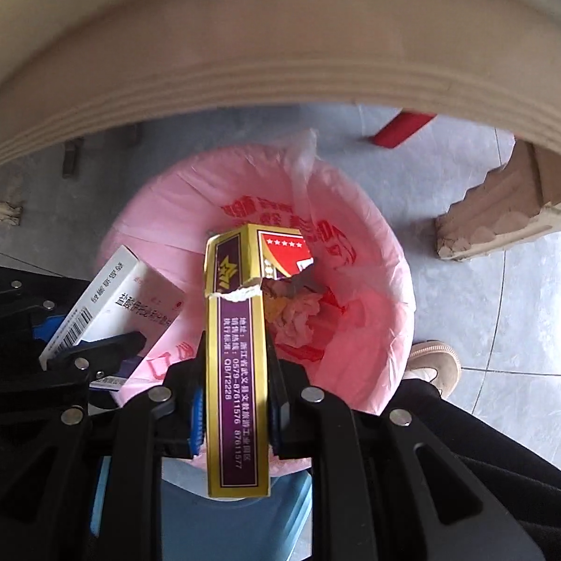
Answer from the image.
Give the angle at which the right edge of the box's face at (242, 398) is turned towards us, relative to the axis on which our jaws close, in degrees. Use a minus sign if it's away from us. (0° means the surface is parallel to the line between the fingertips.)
0
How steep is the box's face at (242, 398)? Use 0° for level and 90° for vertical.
27 degrees
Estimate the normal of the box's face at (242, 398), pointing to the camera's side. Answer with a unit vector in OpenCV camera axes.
[0.14, -0.39, -0.91]
